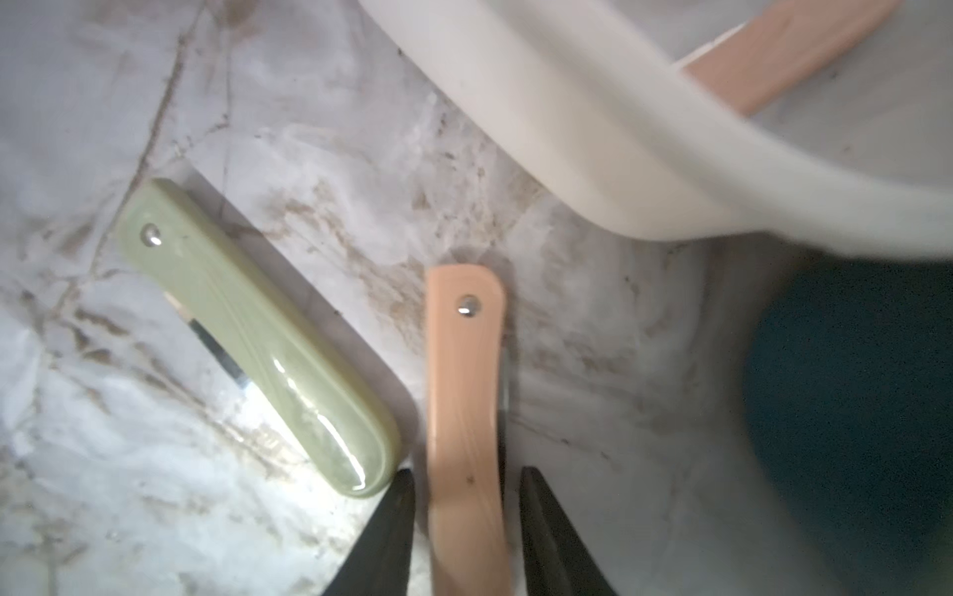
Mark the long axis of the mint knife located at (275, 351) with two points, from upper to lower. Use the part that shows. (133, 188) and (389, 481)
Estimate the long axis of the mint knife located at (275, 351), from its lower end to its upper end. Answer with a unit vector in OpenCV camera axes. x=-0.70, y=-0.72, z=0.02
